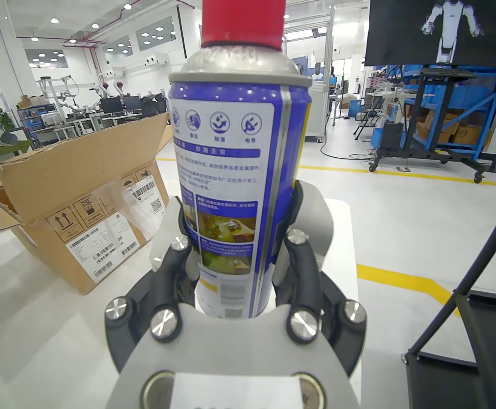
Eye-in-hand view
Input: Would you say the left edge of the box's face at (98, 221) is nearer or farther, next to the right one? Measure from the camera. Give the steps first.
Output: Normal (right, down, forward): x=0.92, y=0.15, z=-0.36
Result: nearer
